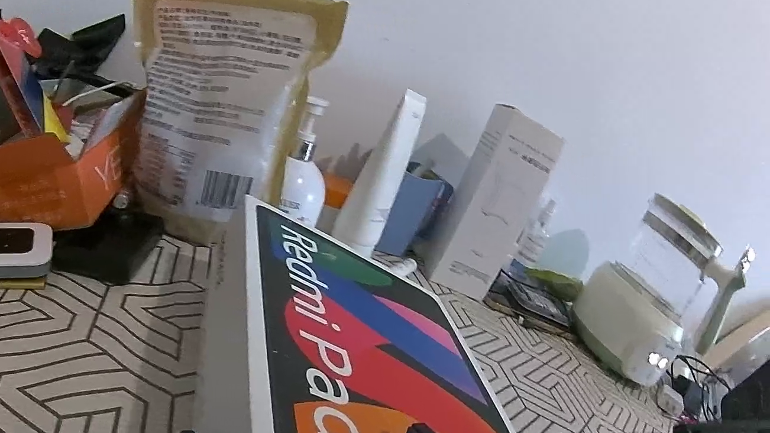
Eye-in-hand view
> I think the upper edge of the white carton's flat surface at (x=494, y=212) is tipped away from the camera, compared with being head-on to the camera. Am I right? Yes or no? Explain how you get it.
Normal (right, down, forward): [0.03, 0.31, -0.95]
Result: no
